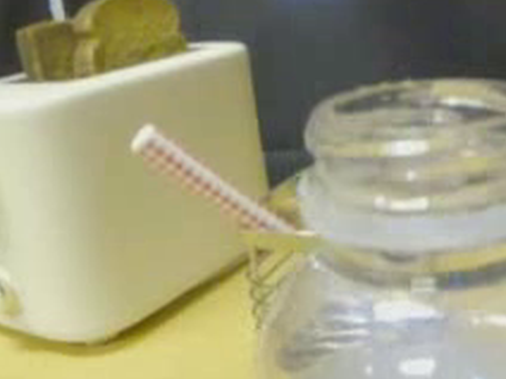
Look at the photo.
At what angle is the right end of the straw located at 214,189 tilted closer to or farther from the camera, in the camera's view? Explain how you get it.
Ends: right 295,240; left 135,136
Axis, left to right (right, down, forward): x=0.78, y=0.58, z=0.25
Result: farther by 13°

